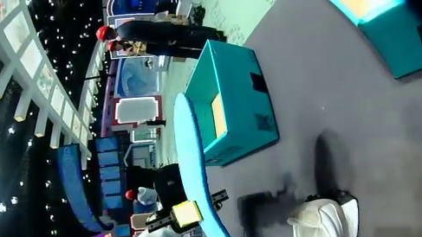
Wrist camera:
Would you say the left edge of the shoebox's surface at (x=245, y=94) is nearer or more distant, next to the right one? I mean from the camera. nearer
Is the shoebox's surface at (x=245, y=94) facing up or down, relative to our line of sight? up
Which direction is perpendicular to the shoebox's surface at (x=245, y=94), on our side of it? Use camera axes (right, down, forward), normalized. [0.34, -0.44, -0.83]
